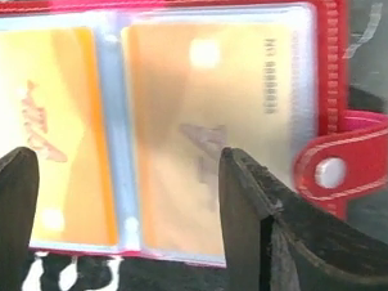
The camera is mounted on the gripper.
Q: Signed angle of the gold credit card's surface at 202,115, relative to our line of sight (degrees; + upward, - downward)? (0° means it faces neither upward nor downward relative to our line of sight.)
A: -20
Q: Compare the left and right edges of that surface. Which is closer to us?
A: the right edge
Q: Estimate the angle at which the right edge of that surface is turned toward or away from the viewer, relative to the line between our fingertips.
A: 18° toward the viewer
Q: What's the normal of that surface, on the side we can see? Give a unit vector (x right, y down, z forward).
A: (-0.23, 0.38, -0.89)
